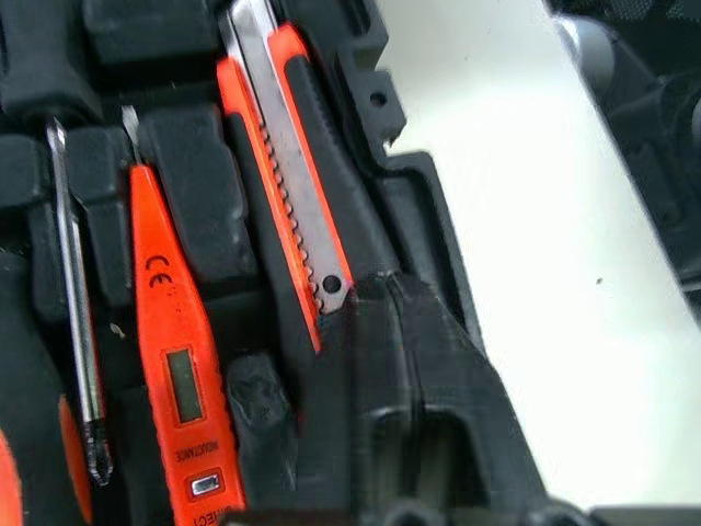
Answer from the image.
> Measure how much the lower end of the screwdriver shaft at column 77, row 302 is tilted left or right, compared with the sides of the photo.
8 degrees right
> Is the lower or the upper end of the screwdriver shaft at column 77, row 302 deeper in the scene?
The upper end
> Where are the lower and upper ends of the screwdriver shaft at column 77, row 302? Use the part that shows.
column 103, row 485 and column 53, row 118
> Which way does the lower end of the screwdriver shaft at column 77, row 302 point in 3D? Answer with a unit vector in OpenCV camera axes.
x=0.22, y=0.97, z=-0.13
